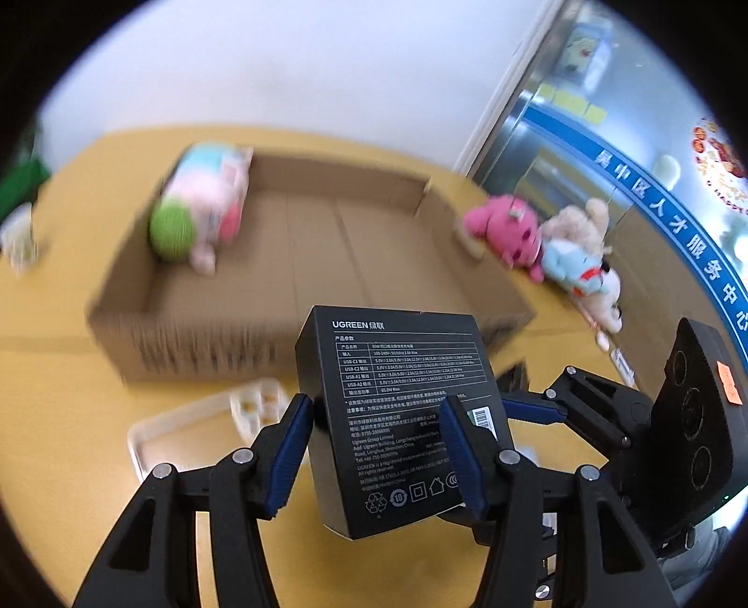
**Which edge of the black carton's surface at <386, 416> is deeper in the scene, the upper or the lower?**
Upper

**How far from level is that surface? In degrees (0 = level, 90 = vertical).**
12 degrees

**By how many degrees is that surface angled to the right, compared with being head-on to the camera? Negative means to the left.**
25

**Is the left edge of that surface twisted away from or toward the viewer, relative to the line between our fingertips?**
Toward

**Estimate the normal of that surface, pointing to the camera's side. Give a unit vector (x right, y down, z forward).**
(0.38, -0.48, -0.79)

